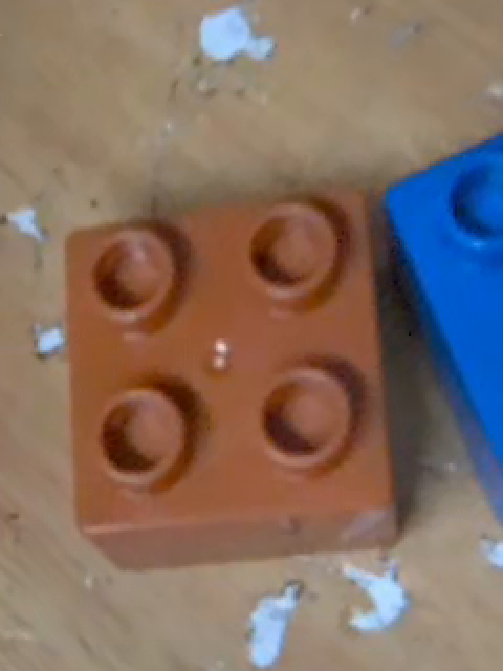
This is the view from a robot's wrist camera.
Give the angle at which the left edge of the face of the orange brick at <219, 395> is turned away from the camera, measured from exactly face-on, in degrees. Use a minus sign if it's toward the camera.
6
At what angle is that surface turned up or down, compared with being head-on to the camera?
Up by 15 degrees
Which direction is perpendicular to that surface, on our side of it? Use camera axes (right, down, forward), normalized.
(-0.08, -0.29, -0.95)
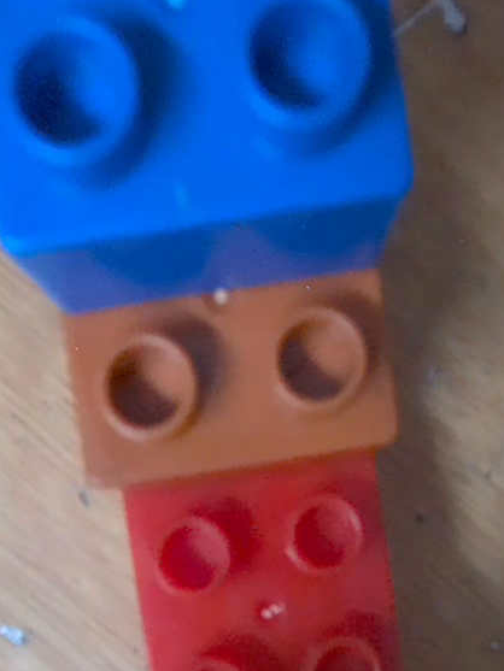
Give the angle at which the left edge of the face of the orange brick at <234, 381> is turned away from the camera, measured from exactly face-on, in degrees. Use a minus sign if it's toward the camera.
2
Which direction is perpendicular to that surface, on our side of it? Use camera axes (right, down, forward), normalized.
(-0.02, -0.17, -0.98)
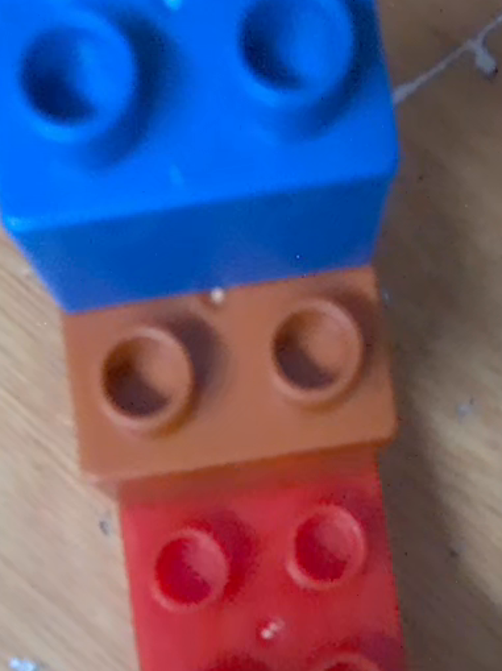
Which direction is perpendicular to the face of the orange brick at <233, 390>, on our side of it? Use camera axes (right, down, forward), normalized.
(0.00, -0.28, -0.96)
